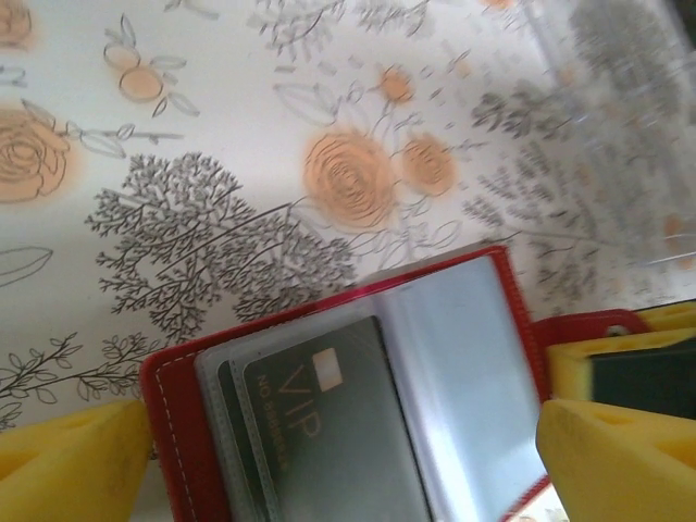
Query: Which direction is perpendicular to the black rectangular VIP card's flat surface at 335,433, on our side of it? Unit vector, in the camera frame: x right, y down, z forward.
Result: x=0.59, y=-0.21, z=-0.78
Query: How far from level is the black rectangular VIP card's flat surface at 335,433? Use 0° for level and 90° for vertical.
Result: 7°
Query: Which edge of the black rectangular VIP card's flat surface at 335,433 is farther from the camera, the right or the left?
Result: Right
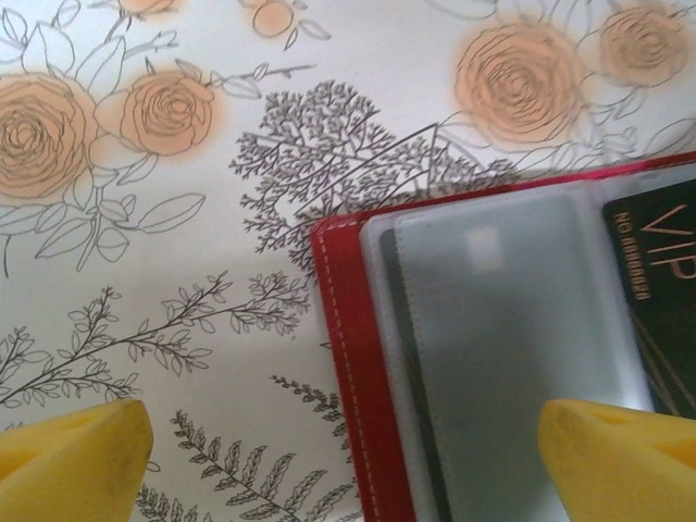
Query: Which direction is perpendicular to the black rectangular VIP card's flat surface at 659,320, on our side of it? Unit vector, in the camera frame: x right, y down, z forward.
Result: x=-0.67, y=0.10, z=-0.74
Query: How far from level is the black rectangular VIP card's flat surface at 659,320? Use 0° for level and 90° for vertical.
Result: 44°
